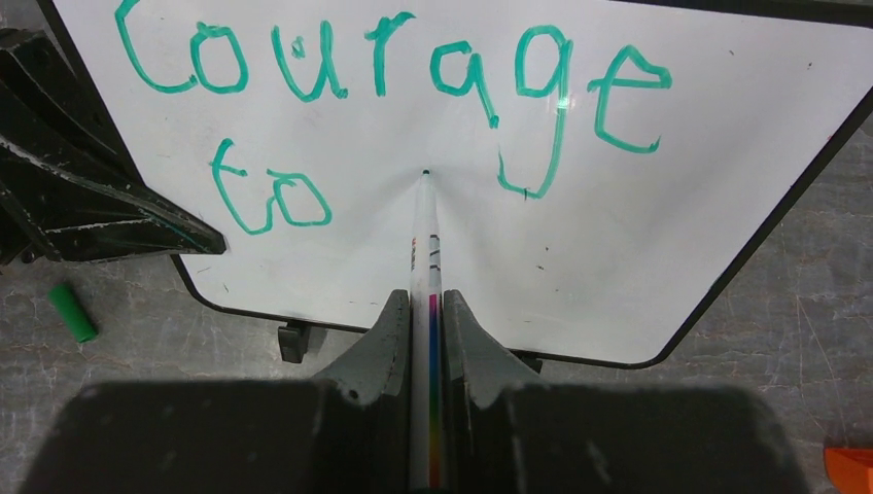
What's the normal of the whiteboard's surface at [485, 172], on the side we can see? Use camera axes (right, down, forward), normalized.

[-0.12, 0.69, -0.71]

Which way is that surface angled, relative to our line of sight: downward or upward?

down

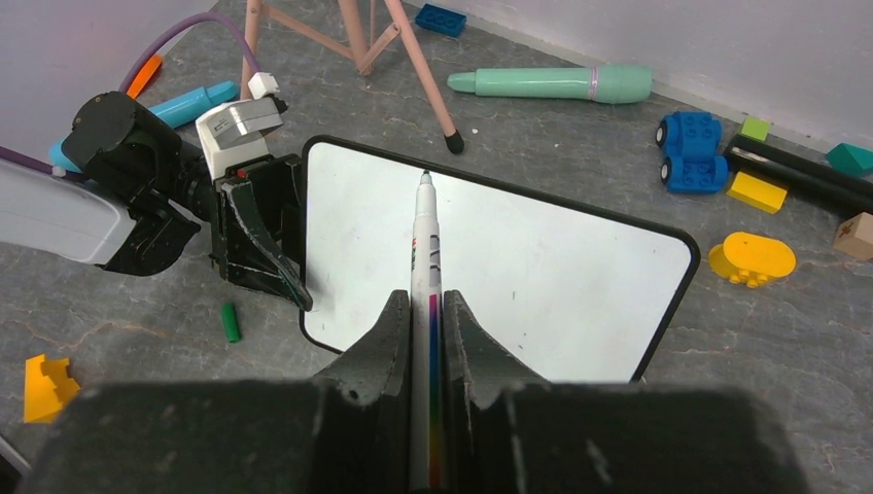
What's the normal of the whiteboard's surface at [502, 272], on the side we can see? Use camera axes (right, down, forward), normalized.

[-0.33, 0.41, -0.85]

